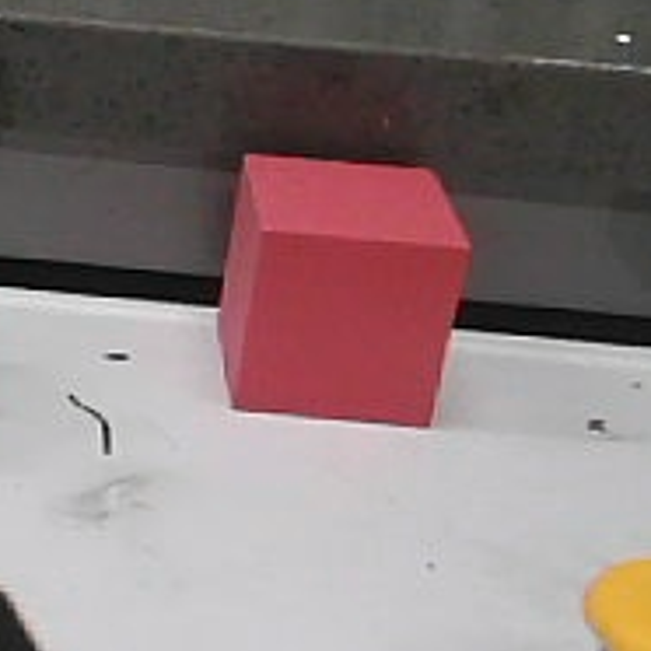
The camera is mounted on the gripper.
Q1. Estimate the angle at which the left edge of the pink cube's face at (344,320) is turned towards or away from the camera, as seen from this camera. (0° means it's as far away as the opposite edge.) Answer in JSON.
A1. {"direction": "towards", "degrees": 7}

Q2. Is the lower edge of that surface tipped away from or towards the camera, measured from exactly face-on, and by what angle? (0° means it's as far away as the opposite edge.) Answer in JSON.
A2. {"direction": "away", "degrees": 27}

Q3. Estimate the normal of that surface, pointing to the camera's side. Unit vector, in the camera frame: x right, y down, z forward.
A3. (0.10, 0.46, -0.88)

